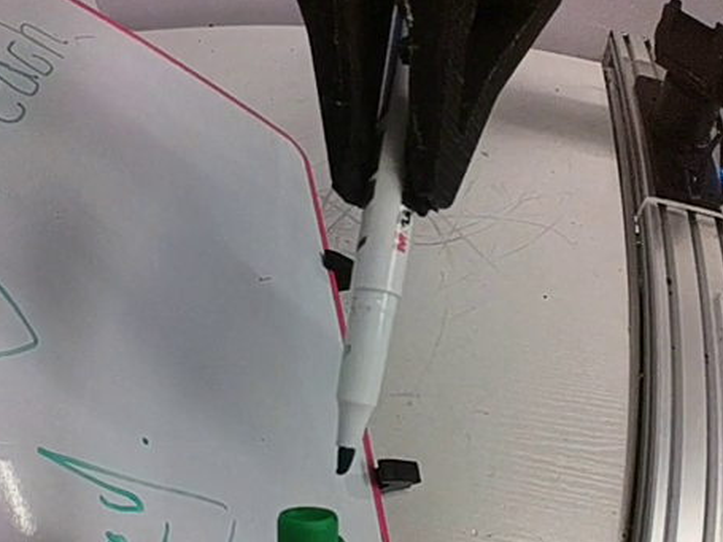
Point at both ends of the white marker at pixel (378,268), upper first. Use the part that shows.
(404,61) and (347,474)

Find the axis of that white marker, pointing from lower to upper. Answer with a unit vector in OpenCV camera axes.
[0.14, -0.98, 0.15]

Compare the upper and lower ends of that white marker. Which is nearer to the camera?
lower

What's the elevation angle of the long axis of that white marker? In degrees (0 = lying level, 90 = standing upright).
29 degrees

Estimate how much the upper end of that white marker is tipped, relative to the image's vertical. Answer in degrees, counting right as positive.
8

